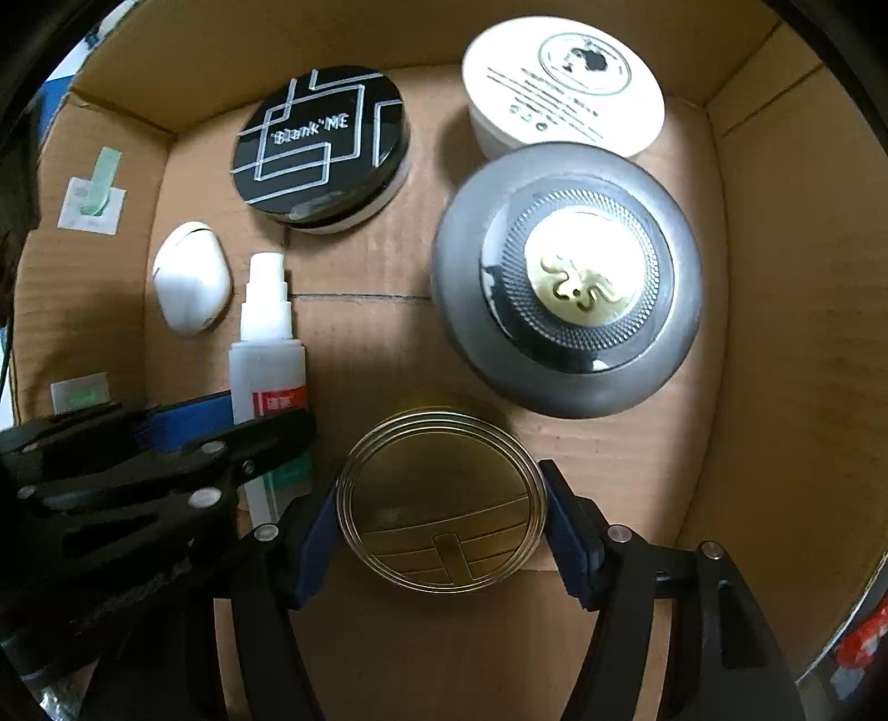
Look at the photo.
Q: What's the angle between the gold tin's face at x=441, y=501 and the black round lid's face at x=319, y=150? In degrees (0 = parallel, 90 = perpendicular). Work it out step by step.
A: Normal (right, down, forward): x=-0.05, y=0.05, z=-1.00
Other normal: x=-0.08, y=0.14, z=-0.99
Result: 6 degrees
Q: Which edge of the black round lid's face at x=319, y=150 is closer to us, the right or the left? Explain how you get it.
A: Normal (right, down, forward): x=-0.08, y=0.14, z=-0.99
Result: right
